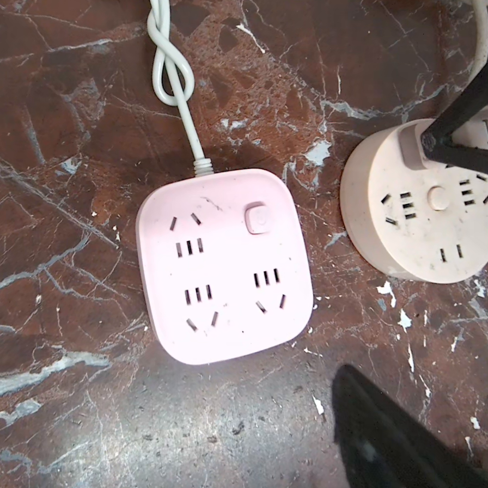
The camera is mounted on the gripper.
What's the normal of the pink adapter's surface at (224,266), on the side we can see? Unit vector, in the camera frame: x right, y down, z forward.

x=0.36, y=0.03, z=-0.93

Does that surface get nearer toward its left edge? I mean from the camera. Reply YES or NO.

YES

